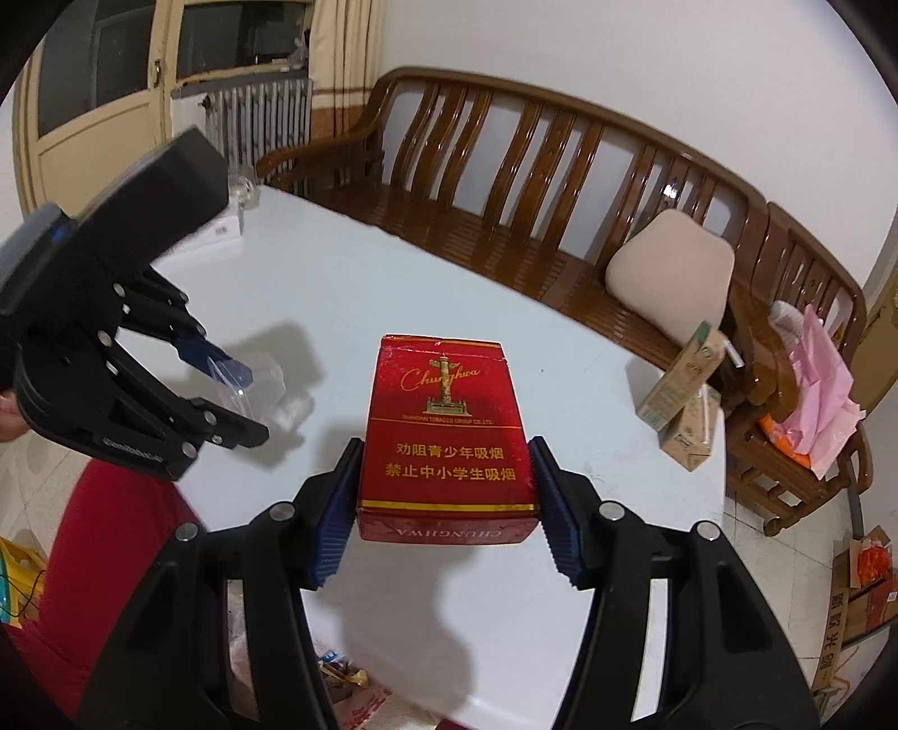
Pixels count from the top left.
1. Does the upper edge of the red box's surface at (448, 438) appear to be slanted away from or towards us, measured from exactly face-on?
away
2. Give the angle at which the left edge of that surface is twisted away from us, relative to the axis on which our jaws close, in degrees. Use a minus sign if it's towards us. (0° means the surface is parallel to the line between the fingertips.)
-7
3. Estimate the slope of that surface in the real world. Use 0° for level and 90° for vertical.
7°
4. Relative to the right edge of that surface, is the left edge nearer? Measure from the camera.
yes
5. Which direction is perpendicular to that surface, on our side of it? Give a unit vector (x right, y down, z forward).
x=0.13, y=-0.76, z=-0.63
